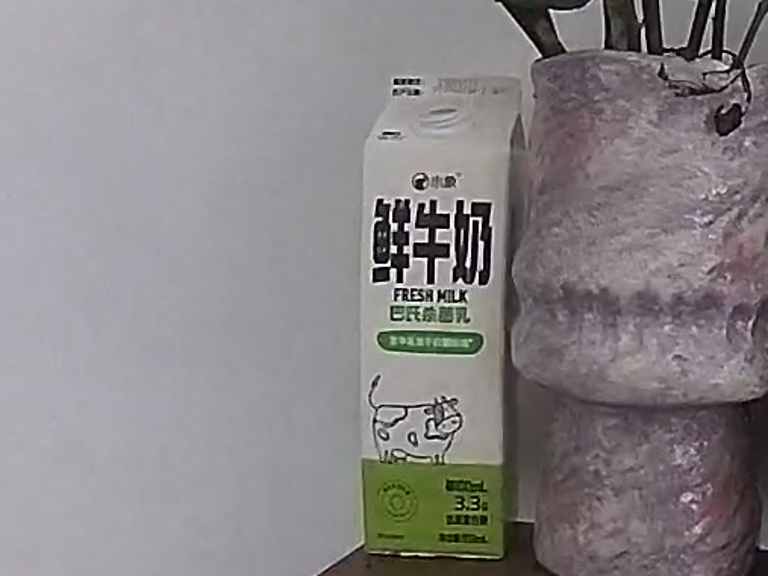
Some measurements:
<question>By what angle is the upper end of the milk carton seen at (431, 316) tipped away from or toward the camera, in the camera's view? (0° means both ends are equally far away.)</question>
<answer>toward the camera by 7°</answer>
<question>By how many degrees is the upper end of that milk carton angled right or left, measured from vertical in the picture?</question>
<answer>right by 2°</answer>
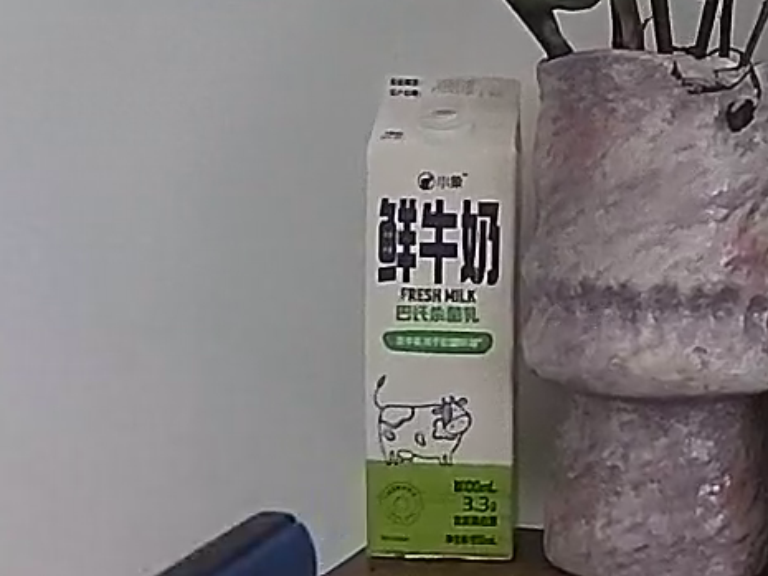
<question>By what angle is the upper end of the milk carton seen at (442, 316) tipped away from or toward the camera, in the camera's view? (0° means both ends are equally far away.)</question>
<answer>toward the camera by 5°</answer>
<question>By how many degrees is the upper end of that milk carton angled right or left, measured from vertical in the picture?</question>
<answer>right by 1°</answer>
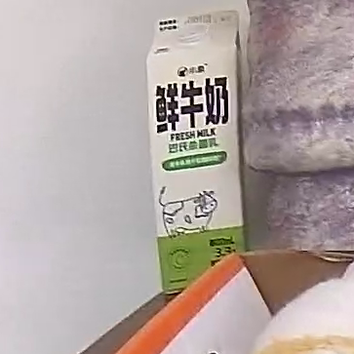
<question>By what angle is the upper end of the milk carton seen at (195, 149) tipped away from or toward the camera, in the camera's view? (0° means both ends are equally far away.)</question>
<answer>toward the camera by 1°</answer>
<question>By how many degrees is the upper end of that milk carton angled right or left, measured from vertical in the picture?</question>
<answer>left by 3°</answer>
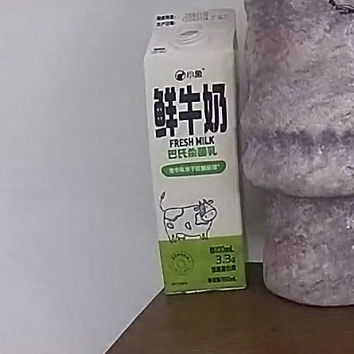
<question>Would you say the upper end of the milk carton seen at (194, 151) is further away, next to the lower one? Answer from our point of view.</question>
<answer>no</answer>
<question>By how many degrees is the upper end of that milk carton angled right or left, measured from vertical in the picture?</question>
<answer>left by 2°</answer>
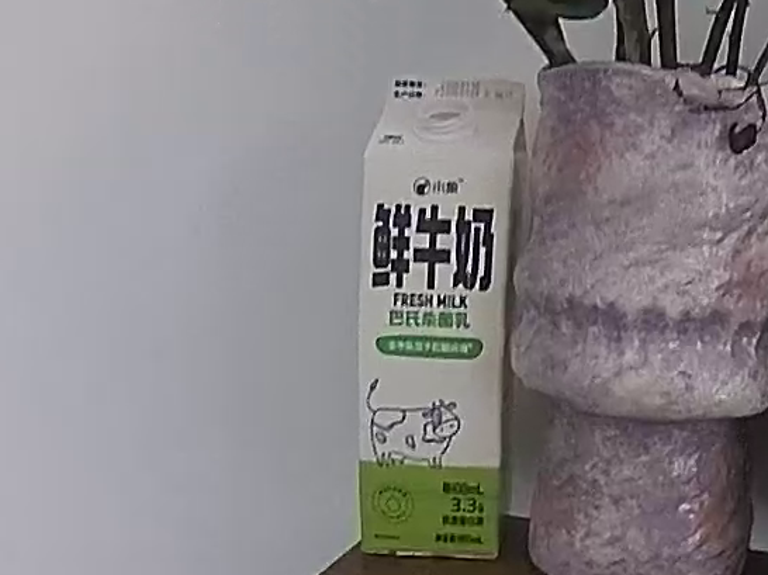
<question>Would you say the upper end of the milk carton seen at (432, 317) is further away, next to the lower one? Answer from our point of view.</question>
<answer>no</answer>
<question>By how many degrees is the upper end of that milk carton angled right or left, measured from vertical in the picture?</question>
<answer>right by 1°</answer>
